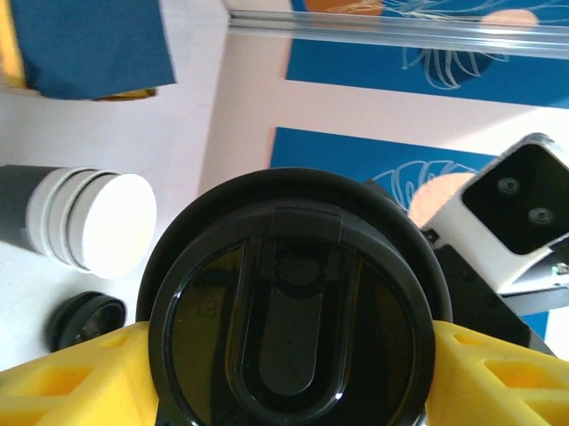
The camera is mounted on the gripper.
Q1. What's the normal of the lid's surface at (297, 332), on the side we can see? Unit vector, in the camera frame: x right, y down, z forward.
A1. [-0.02, 0.07, -1.00]

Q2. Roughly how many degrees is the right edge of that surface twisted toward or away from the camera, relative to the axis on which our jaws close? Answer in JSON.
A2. {"direction": "none", "degrees": 0}

